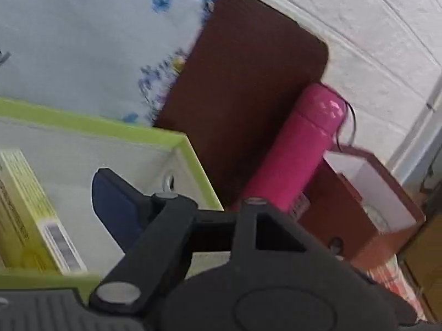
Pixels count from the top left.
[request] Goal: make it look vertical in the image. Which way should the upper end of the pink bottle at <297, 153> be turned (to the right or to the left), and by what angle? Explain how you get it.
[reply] Ends: upper <333, 90>; lower <257, 212>
Result: Turn it 32° left
